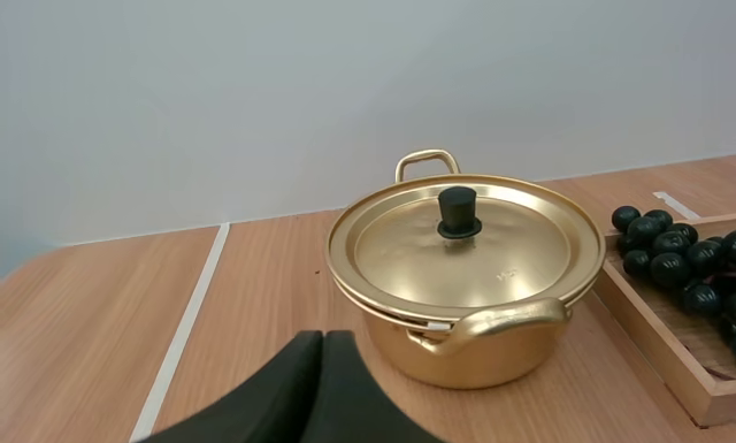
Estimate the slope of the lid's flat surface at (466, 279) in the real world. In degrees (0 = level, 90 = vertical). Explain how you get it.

Normal (right, down, forward): (-0.12, -0.85, -0.51)
Up: (-0.13, -0.87, -0.48)
Result: 2°

